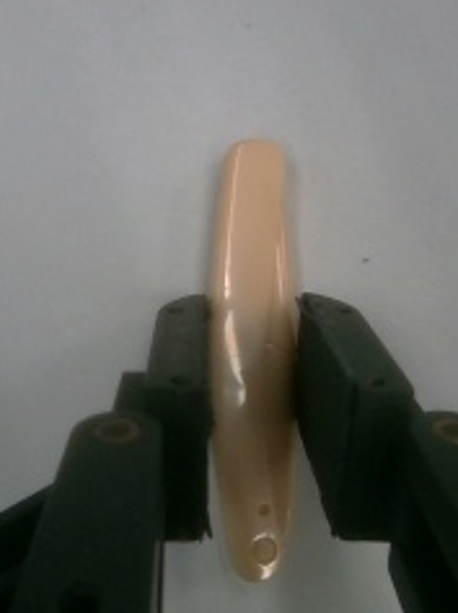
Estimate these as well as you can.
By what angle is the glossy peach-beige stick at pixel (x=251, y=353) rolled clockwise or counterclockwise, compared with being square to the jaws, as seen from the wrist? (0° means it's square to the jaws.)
0°
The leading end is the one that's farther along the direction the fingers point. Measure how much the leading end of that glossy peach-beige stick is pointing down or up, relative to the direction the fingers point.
up by 67°
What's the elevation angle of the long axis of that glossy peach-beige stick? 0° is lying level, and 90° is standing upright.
1°
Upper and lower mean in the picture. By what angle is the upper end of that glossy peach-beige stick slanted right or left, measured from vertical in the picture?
0°
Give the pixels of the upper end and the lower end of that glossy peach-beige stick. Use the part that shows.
(x=250, y=140) and (x=252, y=580)
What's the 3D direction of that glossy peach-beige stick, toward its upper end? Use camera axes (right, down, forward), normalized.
x=0.00, y=-1.00, z=0.08
